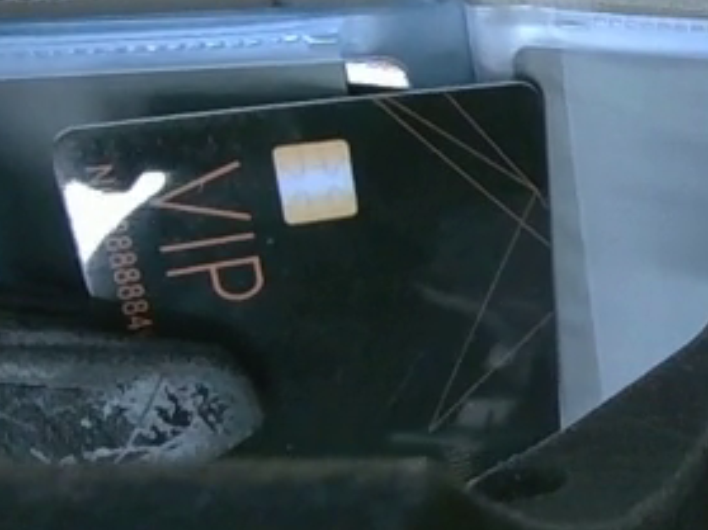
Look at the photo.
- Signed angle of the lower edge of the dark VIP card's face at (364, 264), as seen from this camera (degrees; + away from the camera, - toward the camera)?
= 25
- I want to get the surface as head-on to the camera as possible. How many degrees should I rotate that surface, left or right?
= turn it left by 1°
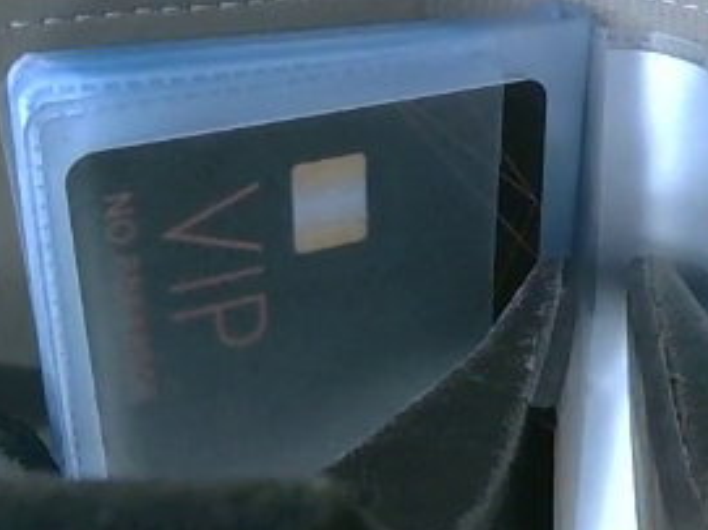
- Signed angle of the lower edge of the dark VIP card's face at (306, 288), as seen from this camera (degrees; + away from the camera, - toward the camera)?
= 28
